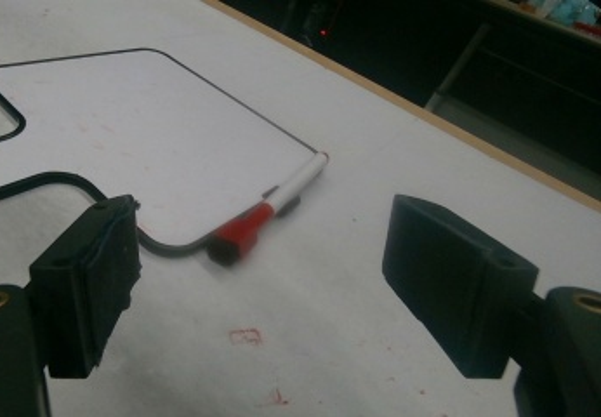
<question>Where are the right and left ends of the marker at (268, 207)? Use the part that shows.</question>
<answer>(326, 154) and (212, 259)</answer>
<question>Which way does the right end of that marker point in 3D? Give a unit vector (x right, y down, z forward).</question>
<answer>[0.39, -0.42, 0.82]</answer>
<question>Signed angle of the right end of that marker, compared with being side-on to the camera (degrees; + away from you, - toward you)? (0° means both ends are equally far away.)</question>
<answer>54</answer>
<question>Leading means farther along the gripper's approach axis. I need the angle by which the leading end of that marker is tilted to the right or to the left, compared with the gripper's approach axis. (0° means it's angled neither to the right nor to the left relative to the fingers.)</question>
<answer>Right by 33 deg</answer>
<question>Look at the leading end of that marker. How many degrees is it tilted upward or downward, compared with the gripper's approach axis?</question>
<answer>Up by 13 deg</answer>
